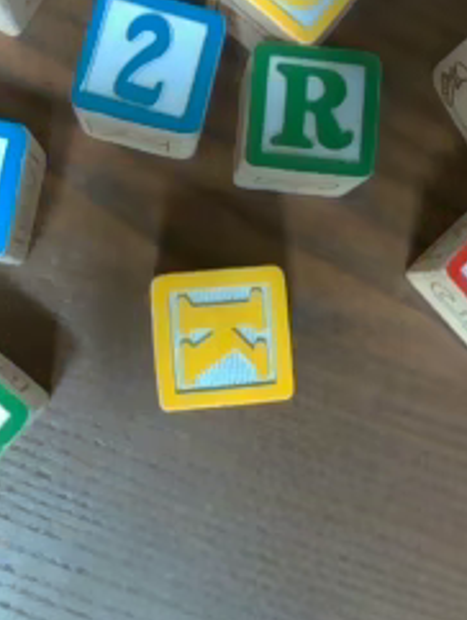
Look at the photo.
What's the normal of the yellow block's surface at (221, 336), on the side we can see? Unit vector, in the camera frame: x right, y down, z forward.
x=0.09, y=-0.01, z=-1.00

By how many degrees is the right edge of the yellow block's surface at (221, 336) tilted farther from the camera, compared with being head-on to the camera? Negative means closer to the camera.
5

